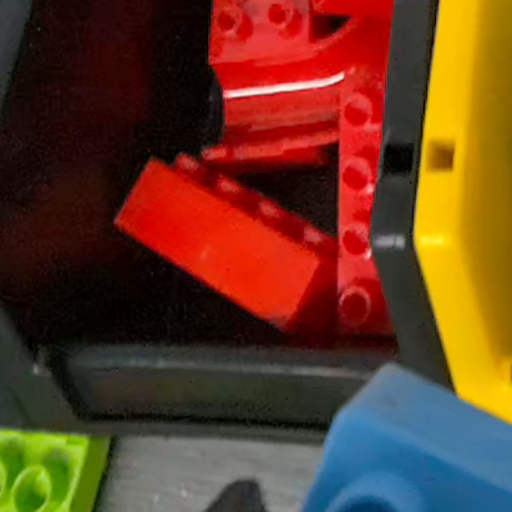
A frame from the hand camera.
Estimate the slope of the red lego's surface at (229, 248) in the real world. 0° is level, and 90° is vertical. 1 deg
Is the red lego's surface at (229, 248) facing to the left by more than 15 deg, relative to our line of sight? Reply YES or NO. YES
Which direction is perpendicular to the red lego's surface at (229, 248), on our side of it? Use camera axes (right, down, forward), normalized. x=-0.51, y=-0.17, z=-0.84
